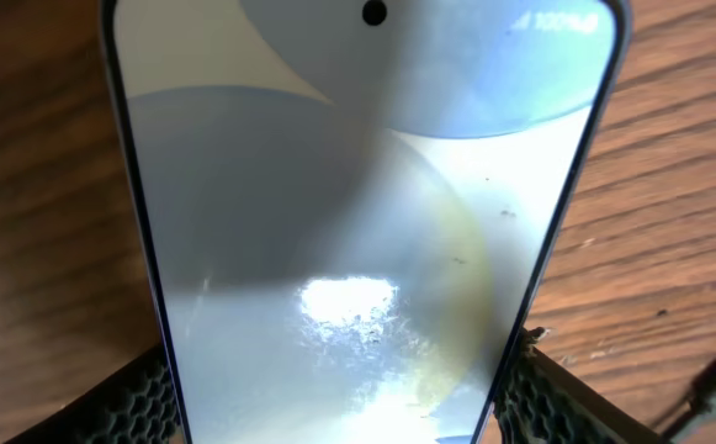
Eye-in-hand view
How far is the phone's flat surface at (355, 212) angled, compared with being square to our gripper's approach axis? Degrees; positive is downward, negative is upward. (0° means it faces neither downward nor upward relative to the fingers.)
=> 2
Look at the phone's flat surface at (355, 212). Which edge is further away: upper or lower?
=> Lower
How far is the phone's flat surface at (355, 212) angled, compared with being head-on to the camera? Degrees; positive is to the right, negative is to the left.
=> 8
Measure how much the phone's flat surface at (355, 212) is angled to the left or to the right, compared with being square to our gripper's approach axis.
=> Right by 3°
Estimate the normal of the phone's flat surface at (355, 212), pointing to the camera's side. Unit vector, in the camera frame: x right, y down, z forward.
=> x=0.12, y=0.46, z=-0.88
